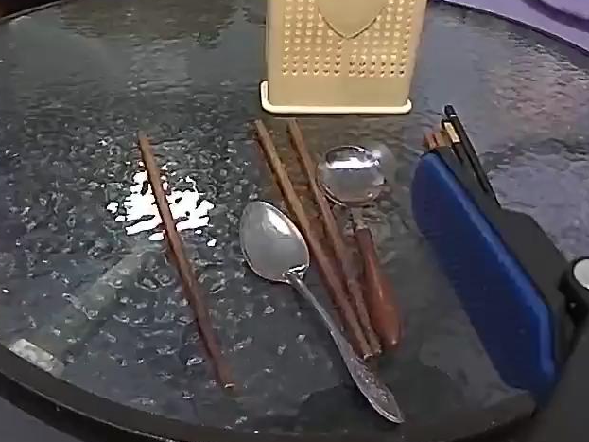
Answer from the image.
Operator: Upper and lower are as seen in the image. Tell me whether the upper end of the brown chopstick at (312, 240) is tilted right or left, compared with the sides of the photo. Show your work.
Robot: Ends: upper (254, 121); lower (368, 358)
Result: Left.
